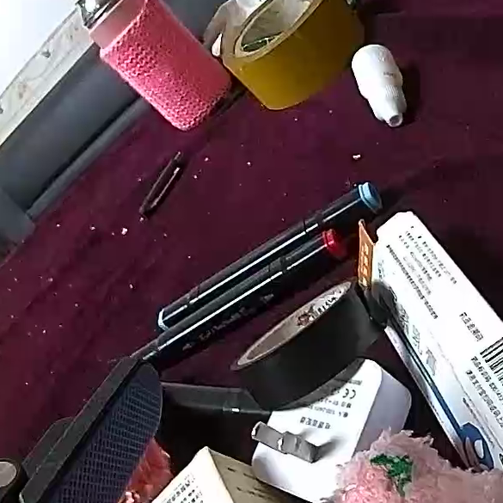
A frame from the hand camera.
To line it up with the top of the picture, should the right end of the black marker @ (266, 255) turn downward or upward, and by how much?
turn it down by 31°

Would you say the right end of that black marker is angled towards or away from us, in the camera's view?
towards

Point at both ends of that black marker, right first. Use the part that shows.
(376, 188) and (157, 322)

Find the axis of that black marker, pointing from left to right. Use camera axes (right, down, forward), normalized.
[0.75, -0.47, -0.46]

